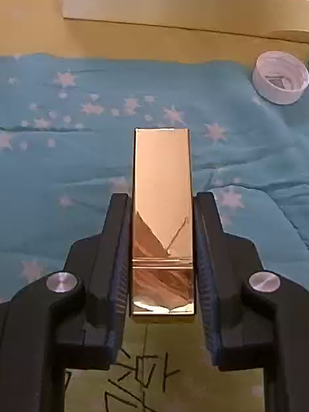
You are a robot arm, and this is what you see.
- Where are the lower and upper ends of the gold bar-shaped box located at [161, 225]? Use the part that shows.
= [160, 321] and [163, 128]
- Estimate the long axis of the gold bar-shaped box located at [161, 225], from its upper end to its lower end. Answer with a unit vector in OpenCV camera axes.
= [-0.03, 0.95, -0.31]
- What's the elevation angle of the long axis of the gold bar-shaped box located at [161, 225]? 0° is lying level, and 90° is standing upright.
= 8 deg
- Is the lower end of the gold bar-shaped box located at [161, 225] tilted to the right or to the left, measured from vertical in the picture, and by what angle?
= 1 deg left
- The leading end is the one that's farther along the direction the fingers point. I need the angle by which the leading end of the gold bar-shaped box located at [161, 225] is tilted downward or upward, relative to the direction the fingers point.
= 42 deg up
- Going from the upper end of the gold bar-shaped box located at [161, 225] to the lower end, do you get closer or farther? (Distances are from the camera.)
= closer
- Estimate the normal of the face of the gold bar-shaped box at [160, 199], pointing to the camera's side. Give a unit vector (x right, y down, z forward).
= [-0.01, -0.33, -0.94]
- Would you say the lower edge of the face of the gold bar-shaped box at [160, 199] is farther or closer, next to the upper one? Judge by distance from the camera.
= closer
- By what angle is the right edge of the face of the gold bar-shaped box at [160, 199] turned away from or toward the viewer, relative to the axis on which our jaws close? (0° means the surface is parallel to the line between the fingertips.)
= 0 deg
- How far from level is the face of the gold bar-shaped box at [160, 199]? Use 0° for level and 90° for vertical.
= 11 deg
